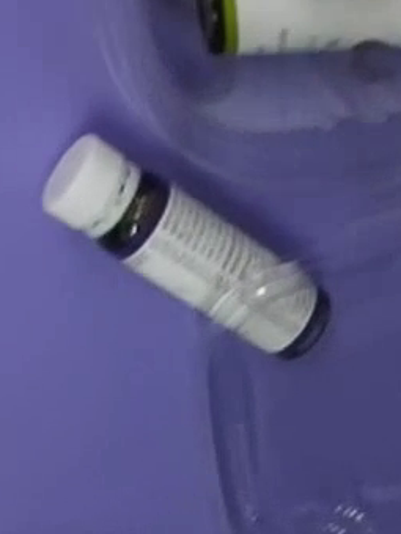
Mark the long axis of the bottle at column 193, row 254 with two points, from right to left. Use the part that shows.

column 319, row 338 and column 57, row 163

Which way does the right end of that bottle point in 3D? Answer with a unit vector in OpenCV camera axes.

[0.77, 0.51, 0.37]

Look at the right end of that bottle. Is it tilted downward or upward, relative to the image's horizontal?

down

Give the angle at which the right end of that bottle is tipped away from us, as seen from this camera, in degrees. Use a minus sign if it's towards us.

22

